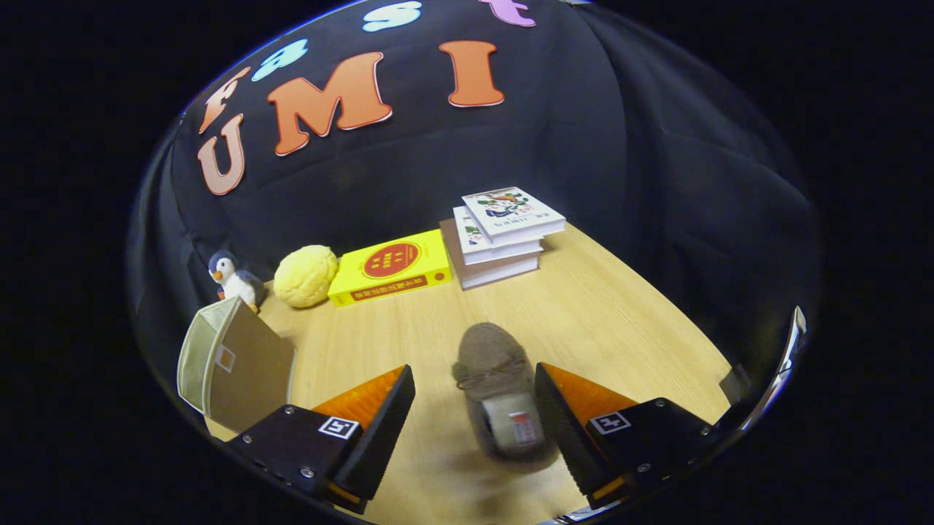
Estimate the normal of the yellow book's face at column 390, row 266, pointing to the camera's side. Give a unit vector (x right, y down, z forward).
[-0.15, -0.77, -0.62]
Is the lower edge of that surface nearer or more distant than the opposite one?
nearer
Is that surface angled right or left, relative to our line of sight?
left
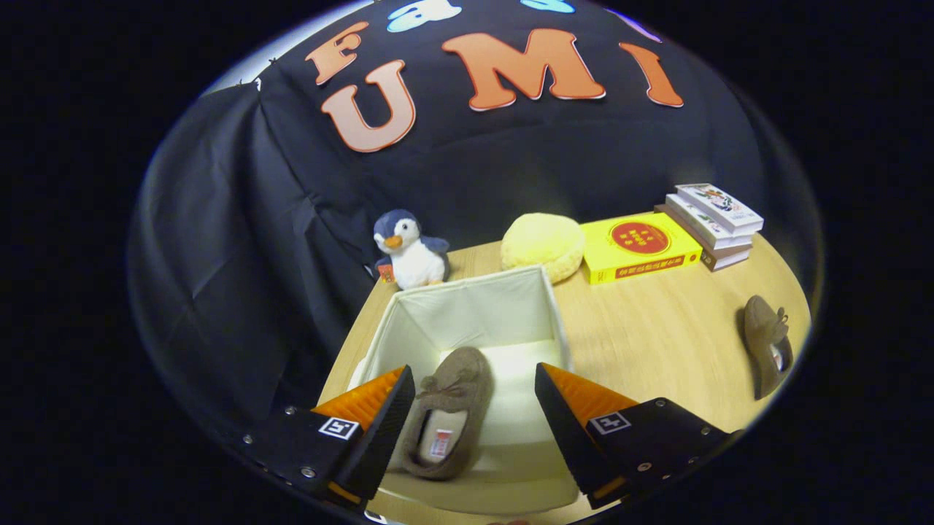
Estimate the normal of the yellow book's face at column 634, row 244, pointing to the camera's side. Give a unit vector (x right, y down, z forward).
[-0.34, -0.75, -0.57]
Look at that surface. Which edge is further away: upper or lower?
upper
